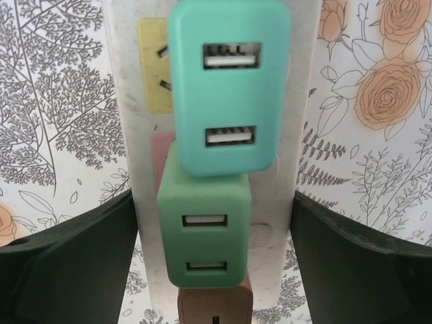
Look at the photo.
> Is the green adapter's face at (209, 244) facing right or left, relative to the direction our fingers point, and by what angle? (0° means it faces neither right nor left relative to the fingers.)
Right by 1 degree
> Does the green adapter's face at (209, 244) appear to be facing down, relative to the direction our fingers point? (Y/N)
N
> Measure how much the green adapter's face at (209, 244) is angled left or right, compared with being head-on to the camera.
0 degrees
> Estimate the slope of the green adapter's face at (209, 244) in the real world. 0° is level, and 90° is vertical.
7 degrees
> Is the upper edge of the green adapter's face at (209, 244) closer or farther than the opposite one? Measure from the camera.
Closer
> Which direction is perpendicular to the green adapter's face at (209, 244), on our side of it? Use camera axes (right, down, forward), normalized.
x=0.01, y=0.48, z=-0.88
